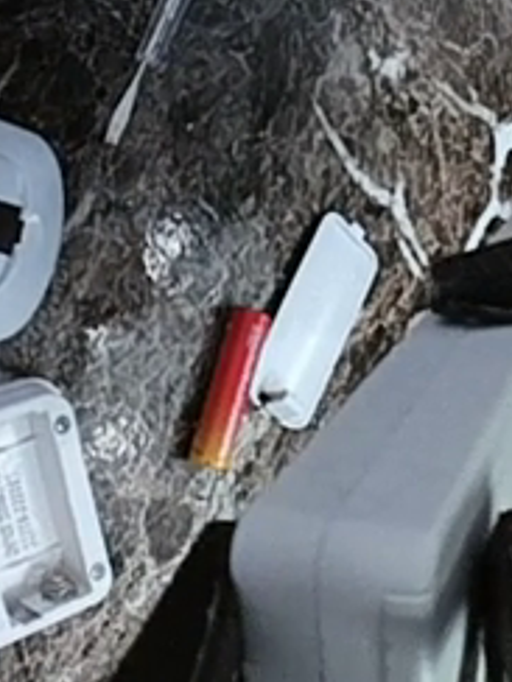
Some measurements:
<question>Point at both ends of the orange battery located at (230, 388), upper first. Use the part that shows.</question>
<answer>(253, 309) and (208, 468)</answer>
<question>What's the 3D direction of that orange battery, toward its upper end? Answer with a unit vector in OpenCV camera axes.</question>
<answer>x=0.27, y=-0.95, z=0.13</answer>
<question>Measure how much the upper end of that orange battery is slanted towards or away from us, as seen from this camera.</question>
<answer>Away by 5 degrees.</answer>
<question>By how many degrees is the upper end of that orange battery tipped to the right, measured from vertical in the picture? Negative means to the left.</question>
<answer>16</answer>
